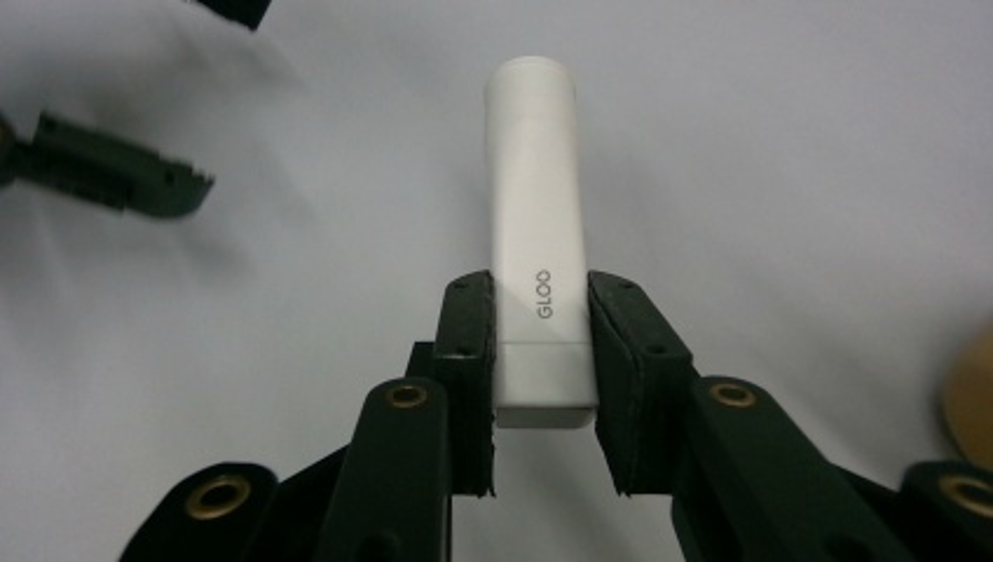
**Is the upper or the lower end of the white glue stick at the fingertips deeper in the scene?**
upper

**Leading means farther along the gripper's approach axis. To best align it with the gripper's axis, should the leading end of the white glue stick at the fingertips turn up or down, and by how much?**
turn it down by 50°

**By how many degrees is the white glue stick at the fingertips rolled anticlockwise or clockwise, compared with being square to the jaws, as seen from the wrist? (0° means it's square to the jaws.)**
anticlockwise by 1°

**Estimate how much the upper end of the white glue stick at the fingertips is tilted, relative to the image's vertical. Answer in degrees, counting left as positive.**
3

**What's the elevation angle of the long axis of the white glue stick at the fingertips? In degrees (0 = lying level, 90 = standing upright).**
5°

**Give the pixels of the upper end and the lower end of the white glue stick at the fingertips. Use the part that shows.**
x=528, y=57 and x=546, y=428

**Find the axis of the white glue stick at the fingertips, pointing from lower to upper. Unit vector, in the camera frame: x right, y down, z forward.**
[-0.01, -0.92, 0.38]

